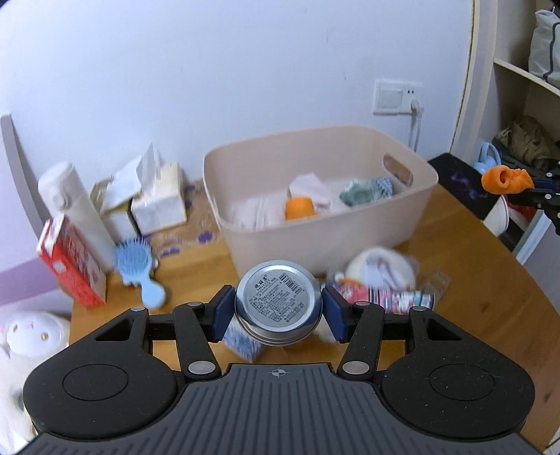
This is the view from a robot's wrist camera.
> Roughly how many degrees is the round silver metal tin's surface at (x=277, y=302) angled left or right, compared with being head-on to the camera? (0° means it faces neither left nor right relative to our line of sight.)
1° left
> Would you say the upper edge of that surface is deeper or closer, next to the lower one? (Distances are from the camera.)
deeper
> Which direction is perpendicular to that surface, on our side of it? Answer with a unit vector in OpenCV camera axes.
x=-0.02, y=-0.42, z=-0.91
